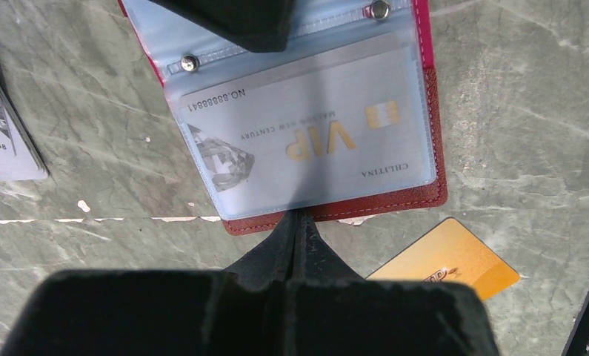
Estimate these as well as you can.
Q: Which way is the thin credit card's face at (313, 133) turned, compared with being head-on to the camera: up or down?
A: Down
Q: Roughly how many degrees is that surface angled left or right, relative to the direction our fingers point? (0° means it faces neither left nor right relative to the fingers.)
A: Left by 5°
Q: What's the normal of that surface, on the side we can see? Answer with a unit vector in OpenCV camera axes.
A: (-0.15, 0.44, -0.89)
